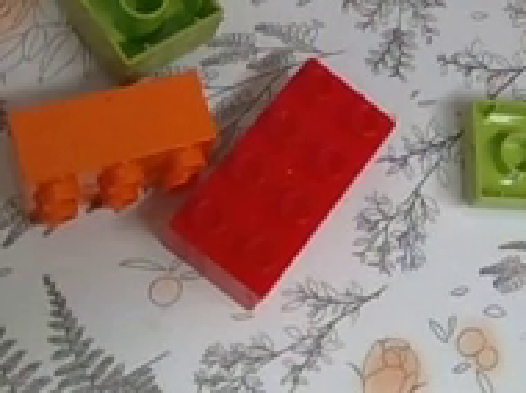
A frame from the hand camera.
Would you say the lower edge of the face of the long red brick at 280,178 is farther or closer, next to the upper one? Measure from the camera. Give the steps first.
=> Normal (right, down, forward): x=0.17, y=-0.27, z=-0.95
Result: closer
